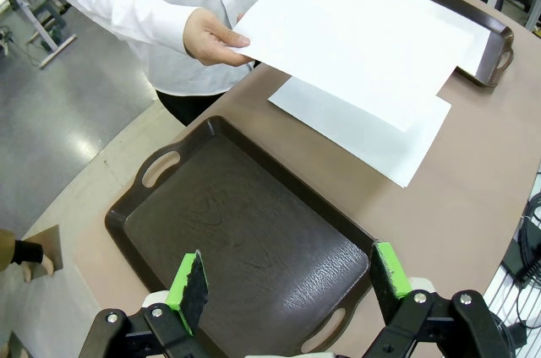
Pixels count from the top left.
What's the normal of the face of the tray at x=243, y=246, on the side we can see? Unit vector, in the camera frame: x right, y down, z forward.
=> (-0.11, -0.39, -0.92)
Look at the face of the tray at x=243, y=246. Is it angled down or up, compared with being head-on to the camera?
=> up
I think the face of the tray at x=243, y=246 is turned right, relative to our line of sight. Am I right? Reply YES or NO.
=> NO
